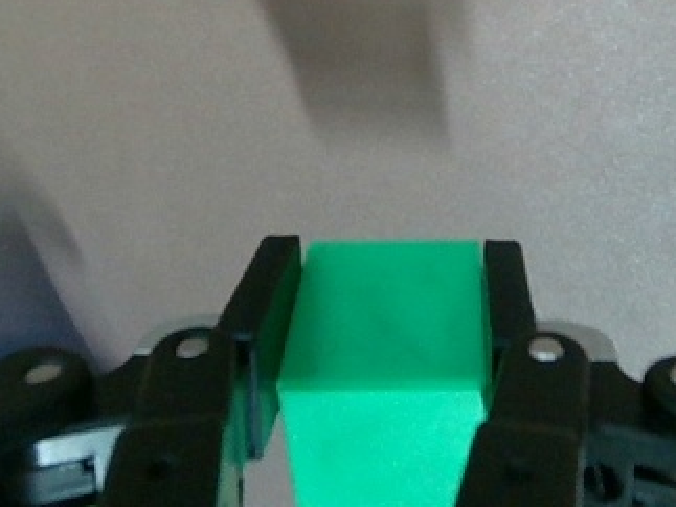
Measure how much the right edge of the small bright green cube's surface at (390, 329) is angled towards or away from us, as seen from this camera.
4° towards us
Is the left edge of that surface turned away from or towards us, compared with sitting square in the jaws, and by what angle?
0°
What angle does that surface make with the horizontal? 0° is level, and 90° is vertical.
87°
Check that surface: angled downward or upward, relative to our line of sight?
Upward
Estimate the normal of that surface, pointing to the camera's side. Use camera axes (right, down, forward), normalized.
[-0.08, -0.74, -0.67]
